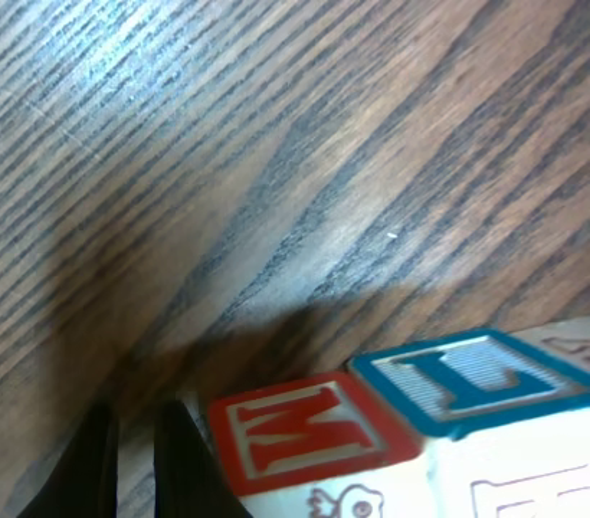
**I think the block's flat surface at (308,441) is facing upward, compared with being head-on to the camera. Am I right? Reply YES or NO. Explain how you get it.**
Normal (right, down, forward): (-0.15, -0.92, -0.37)
Result: YES

